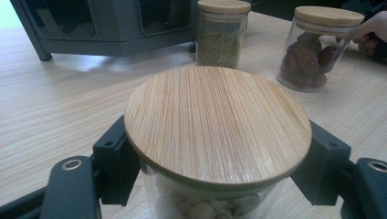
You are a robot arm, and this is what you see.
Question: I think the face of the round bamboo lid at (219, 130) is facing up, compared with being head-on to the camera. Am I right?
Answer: yes

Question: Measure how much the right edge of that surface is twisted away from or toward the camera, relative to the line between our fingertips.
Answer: 2 degrees away

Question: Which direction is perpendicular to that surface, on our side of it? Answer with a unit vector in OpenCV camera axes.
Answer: x=0.04, y=-0.80, z=-0.60

